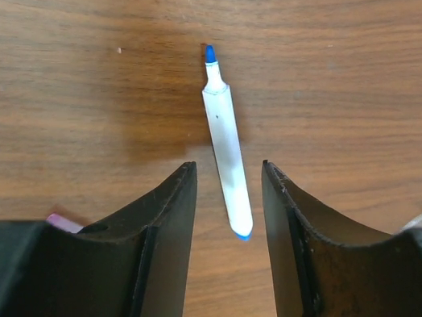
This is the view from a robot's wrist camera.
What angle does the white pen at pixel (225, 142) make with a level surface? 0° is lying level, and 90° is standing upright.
1 deg
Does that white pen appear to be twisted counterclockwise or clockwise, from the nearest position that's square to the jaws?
CCW
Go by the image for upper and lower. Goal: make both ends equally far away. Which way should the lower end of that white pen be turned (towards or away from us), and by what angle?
Turn it towards us by 36 deg
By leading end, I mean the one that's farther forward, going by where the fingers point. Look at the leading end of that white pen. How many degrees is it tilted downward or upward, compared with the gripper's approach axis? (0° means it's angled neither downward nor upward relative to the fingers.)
Up by 70 deg
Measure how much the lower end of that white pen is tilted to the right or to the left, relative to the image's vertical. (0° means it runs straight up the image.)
Right by 11 deg
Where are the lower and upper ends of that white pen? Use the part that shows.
(245, 240) and (207, 45)
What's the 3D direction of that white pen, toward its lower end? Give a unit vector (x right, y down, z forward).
x=0.19, y=0.80, z=0.57
